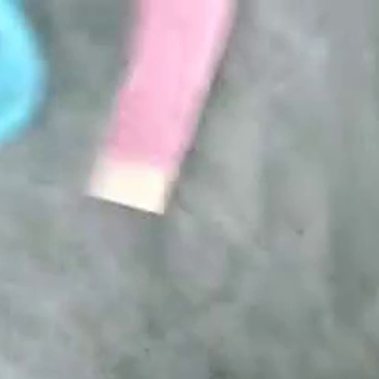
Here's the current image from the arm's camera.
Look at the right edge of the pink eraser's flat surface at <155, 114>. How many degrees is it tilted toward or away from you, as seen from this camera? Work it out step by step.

Normal (right, down, forward): x=0.31, y=0.04, z=-0.95
Result: 16 degrees away from me.

